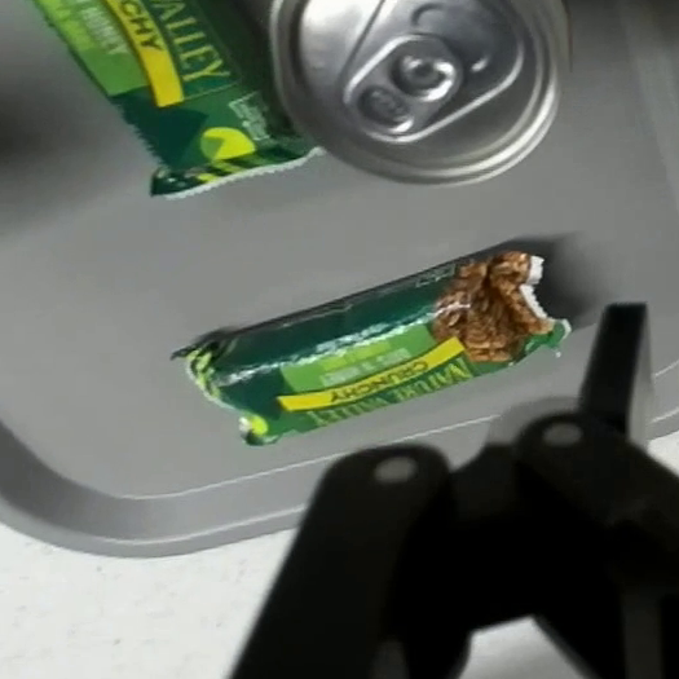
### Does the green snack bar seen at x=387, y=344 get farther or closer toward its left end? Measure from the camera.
farther

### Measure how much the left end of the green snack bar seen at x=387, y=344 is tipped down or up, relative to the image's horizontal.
19 degrees down

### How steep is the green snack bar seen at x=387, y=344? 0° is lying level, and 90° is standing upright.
3 degrees

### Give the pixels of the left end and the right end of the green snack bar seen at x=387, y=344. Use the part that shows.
x=193, y=410 and x=557, y=287

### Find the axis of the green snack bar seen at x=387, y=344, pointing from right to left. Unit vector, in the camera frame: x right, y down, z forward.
(-0.87, 0.30, 0.40)

